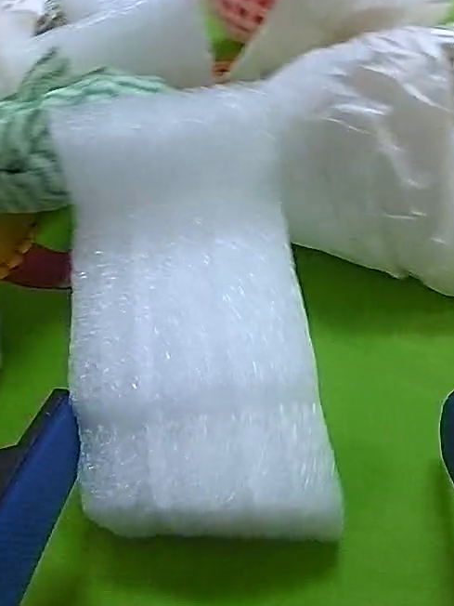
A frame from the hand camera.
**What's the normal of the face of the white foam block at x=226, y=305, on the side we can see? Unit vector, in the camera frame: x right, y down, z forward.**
x=-0.07, y=-0.39, z=-0.92

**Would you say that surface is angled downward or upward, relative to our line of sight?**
Upward

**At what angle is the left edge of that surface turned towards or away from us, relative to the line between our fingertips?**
Away from us by 1 degree

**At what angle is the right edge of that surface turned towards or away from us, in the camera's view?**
Towards us by 4 degrees

